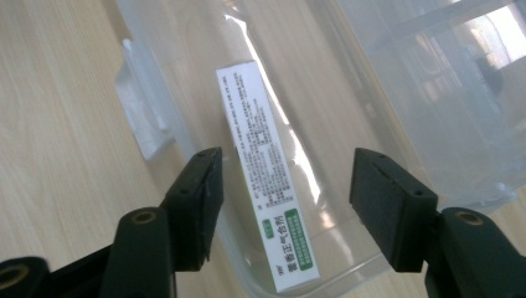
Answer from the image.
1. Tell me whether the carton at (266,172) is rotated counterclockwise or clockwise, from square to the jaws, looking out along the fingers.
counterclockwise
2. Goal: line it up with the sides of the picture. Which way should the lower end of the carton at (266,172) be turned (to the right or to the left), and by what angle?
turn it 16° to the left
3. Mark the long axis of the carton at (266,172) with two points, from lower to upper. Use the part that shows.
(299,287) and (235,65)
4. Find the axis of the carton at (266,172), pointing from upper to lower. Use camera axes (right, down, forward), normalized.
x=0.28, y=0.96, z=-0.09
